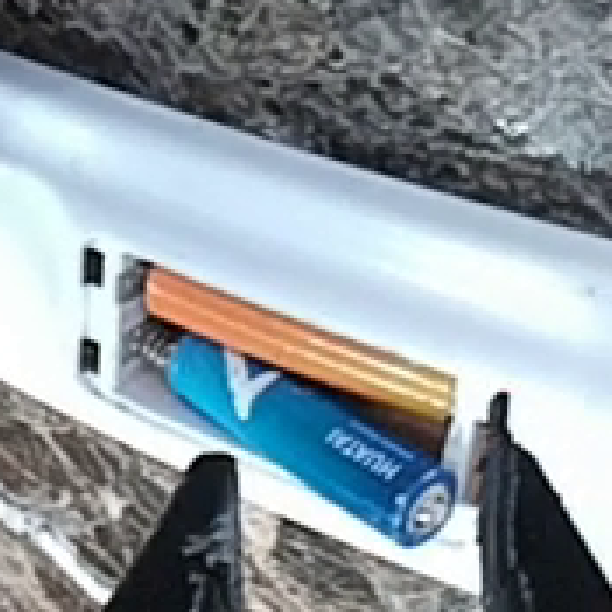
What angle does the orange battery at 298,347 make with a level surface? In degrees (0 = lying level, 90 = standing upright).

2 degrees

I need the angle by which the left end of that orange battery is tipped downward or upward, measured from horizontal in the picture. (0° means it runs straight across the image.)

Up by 20 degrees

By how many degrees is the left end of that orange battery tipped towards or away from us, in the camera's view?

Away by 26 degrees

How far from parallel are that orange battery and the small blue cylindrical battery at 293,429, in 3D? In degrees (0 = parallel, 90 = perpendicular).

10 degrees

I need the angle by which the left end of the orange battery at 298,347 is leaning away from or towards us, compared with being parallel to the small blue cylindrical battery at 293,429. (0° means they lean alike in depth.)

Towards by 6 degrees

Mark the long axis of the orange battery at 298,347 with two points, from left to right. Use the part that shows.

143,288 and 456,402

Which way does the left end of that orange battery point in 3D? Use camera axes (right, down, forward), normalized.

(-0.85, -0.30, 0.43)

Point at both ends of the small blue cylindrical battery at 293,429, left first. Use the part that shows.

141,334 and 449,517

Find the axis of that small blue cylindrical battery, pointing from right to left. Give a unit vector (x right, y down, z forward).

(-0.75, -0.40, 0.52)

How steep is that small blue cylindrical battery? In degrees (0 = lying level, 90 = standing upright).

11 degrees

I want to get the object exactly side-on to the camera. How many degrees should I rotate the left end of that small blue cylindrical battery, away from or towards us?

Turn it towards us by 30 degrees

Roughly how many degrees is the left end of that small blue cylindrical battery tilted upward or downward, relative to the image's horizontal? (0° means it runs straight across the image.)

Up by 31 degrees

